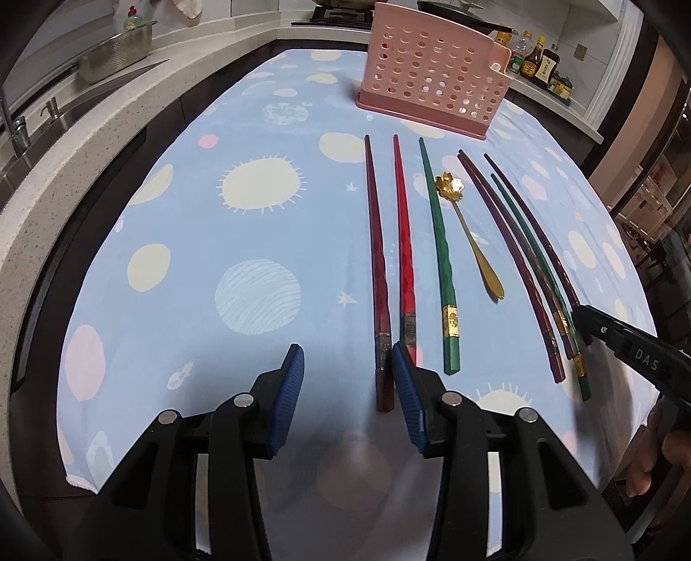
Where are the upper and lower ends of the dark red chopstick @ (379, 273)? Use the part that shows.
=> (366, 135) and (385, 412)
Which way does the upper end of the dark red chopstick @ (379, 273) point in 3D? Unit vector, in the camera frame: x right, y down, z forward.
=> (0.01, -0.86, 0.51)
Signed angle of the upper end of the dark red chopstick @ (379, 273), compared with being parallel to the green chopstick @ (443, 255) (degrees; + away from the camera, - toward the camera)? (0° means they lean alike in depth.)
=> -2
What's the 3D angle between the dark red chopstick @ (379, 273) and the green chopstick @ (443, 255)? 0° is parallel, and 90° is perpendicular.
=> 6 degrees
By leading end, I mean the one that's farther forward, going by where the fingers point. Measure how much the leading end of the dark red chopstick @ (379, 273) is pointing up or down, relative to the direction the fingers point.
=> 44 degrees up
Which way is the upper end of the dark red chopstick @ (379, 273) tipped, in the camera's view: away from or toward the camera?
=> away
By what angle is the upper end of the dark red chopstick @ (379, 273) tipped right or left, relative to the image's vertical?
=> 4 degrees left
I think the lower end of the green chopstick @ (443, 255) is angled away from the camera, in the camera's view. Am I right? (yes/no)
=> no
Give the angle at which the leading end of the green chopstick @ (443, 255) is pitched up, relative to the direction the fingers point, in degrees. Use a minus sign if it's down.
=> 43
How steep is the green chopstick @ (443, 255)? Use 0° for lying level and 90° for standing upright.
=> 1 degree
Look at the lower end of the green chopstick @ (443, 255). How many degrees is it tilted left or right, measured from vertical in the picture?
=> 8 degrees right
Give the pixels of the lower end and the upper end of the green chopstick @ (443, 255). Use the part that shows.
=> (452, 374) and (420, 137)
